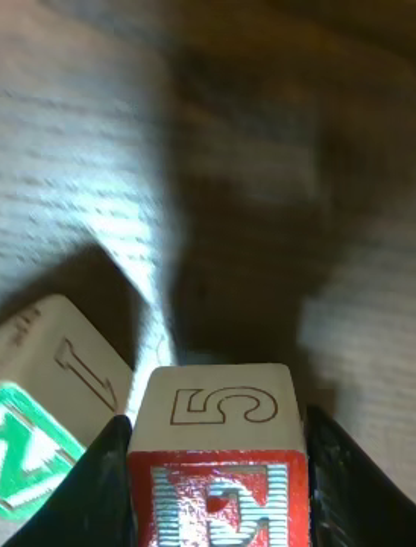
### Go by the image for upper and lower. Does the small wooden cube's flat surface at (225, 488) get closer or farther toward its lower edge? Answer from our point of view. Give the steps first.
Normal (right, down, forward): [-0.02, 0.17, -0.98]
Result: Farther.

